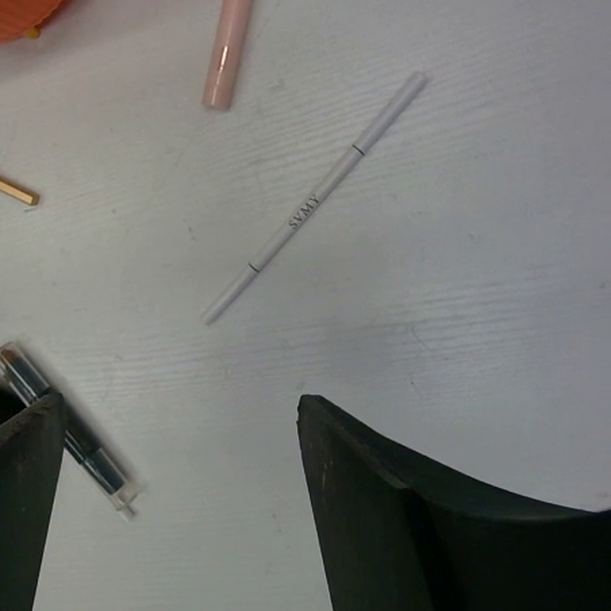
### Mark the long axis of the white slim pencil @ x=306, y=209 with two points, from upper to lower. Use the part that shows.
x=425, y=75 and x=204, y=322

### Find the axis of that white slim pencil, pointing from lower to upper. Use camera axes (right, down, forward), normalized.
(0.68, -0.71, -0.19)

